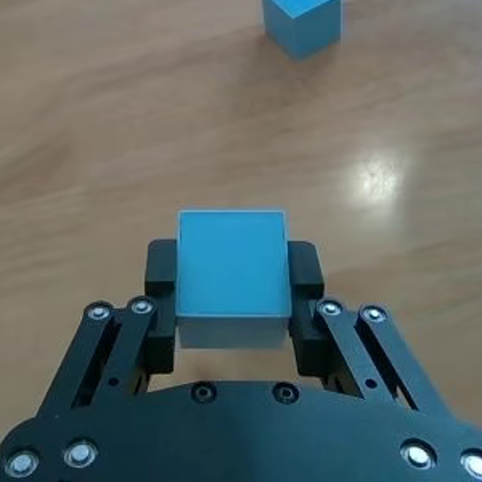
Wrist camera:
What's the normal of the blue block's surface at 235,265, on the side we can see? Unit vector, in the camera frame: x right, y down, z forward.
[0.03, -0.53, -0.85]
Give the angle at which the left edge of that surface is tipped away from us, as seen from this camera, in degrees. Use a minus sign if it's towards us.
-1
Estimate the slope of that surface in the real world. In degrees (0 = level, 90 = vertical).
8 degrees
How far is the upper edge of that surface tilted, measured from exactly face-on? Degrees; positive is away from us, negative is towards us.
30
